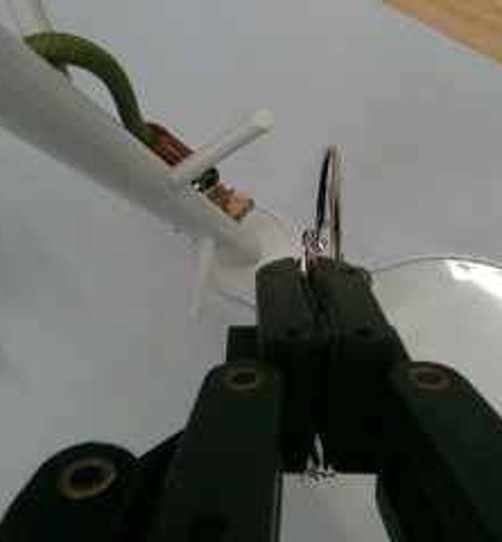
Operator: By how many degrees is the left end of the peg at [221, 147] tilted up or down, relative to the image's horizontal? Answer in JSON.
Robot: {"direction": "down", "degrees": 34}
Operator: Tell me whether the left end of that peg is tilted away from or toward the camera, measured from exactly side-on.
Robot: away
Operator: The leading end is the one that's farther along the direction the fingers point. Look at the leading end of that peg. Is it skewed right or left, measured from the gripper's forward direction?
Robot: left
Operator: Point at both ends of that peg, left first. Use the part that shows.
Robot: [171, 181] and [273, 113]
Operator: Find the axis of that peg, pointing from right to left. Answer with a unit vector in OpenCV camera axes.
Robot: x=-0.65, y=0.23, z=0.72
